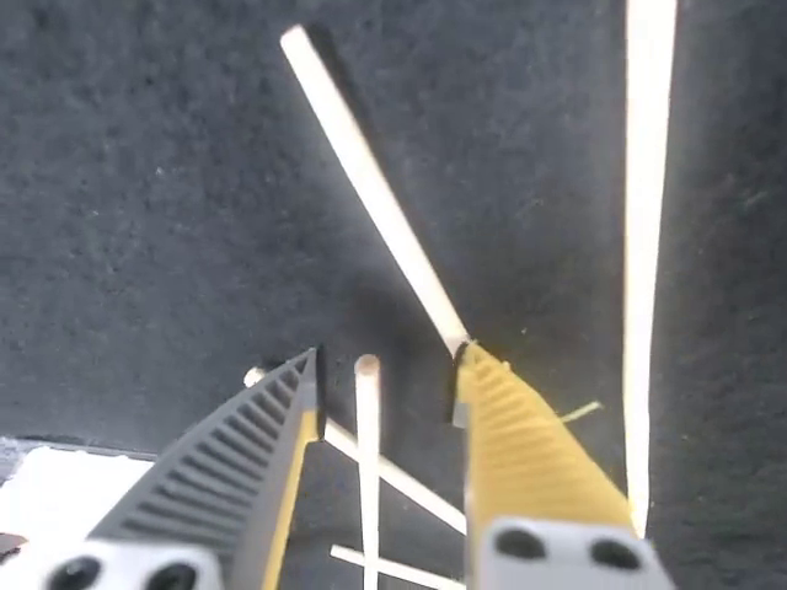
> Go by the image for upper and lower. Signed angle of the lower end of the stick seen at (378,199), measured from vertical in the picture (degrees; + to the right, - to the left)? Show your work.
Ends: lower (461,351); upper (287,31)
Result: 29
